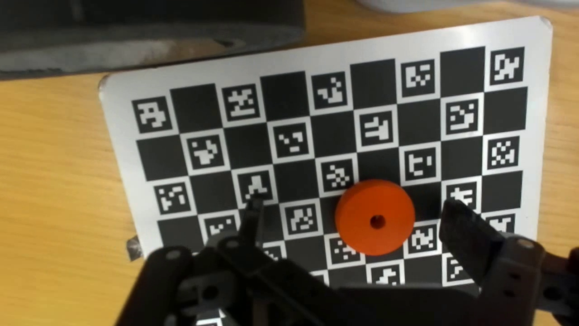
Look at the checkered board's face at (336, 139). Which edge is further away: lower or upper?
Lower
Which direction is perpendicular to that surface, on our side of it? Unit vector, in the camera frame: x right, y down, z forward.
[0.03, 0.26, -0.97]
